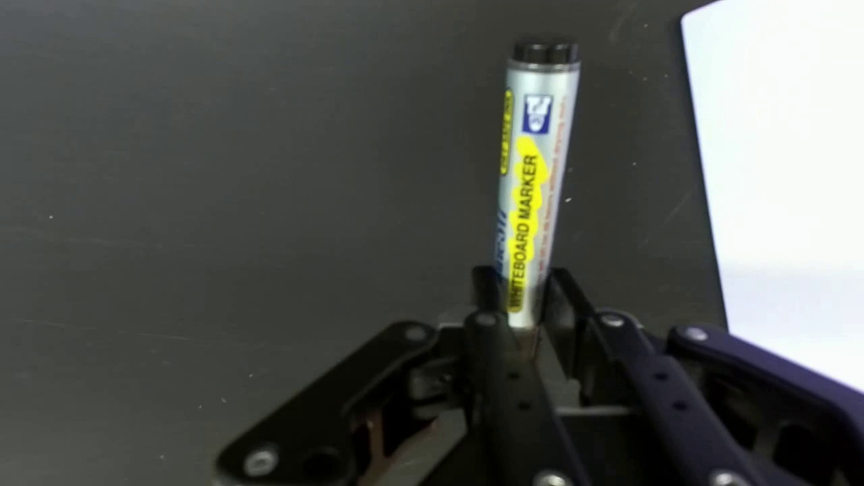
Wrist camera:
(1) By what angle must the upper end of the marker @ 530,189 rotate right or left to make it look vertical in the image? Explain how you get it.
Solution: Ends: upper 547,38; lower 515,328
Result: turn it 6 degrees left
